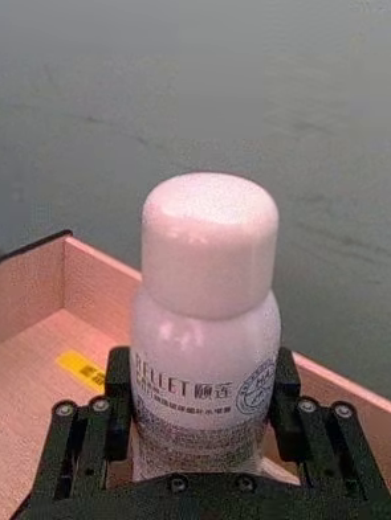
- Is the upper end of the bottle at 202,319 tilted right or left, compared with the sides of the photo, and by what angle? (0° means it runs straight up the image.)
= Right by 1°
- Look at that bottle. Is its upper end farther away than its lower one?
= No
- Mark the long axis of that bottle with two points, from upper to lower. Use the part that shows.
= 205,173 and 198,484
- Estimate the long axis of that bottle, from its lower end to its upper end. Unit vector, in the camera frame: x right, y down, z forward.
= [0.02, -0.90, -0.43]
